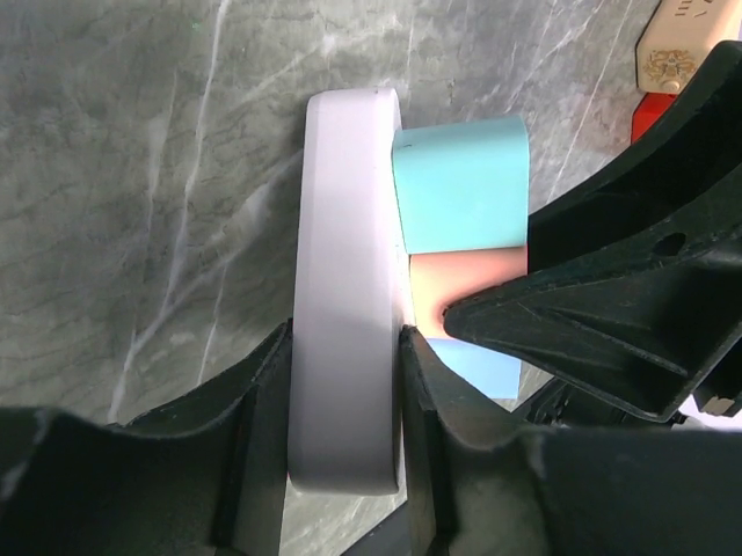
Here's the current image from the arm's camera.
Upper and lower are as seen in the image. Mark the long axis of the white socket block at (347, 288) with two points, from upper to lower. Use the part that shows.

(350, 86) and (344, 493)

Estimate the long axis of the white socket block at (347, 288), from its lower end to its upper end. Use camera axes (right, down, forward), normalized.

[0.00, -0.96, 0.28]

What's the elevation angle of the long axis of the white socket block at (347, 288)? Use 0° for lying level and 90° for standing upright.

30°

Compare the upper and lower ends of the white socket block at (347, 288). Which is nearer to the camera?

Lower

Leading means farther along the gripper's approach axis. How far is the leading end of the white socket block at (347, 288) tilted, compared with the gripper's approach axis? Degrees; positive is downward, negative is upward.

-23

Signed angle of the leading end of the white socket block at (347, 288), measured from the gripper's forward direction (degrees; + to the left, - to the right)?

1

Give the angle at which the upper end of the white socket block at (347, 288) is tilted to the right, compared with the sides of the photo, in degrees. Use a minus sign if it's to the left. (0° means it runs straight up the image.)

1

